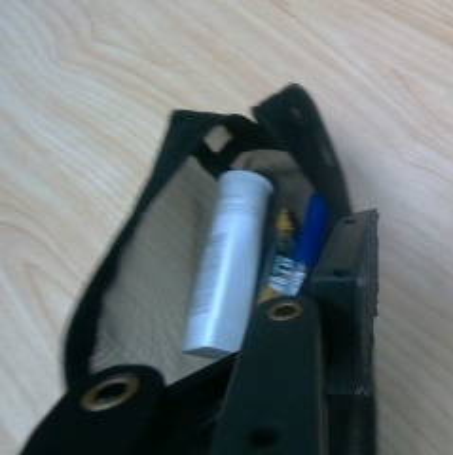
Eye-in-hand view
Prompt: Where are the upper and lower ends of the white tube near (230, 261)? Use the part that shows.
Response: (250, 171) and (209, 357)

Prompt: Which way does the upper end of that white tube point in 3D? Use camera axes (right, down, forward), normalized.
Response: (0.20, -0.91, 0.36)

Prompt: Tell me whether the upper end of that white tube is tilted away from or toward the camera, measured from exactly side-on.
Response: Away.

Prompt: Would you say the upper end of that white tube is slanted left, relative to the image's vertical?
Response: No.

